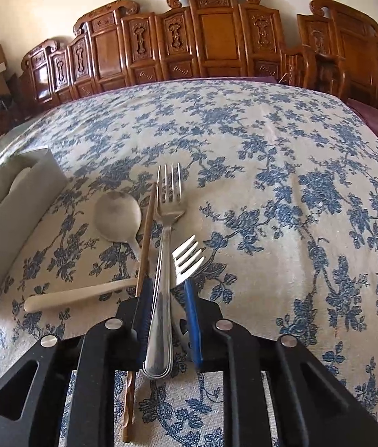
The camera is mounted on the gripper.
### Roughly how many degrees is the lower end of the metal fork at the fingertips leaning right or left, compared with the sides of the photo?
left by 4 degrees

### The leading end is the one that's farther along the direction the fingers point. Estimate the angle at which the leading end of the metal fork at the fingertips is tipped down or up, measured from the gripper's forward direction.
up by 34 degrees

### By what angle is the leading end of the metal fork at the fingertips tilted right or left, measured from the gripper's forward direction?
right by 3 degrees

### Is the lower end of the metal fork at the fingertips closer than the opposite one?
yes

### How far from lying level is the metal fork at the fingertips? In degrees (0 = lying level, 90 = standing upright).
4 degrees

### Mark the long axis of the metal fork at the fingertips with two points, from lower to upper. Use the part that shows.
(158, 379) and (172, 163)

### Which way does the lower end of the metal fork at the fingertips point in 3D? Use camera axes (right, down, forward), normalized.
[0.02, 0.72, -0.69]

